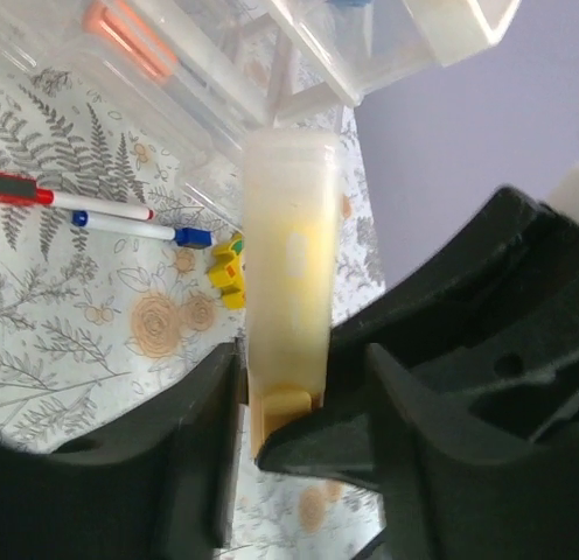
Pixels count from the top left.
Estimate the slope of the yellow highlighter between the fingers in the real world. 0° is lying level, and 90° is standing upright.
29°
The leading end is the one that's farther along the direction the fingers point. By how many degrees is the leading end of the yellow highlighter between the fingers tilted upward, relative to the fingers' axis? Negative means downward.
71
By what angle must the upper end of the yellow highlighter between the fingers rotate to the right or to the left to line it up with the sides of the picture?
turn it to the left by 2°
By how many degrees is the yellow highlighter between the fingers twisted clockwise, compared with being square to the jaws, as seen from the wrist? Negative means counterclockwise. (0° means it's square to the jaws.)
3
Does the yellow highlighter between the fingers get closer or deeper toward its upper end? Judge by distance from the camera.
closer
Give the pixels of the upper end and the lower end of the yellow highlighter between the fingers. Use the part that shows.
x=296, y=129 and x=284, y=456
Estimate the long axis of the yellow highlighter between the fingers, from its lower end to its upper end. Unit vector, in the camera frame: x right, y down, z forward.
(0.03, -0.86, -0.51)
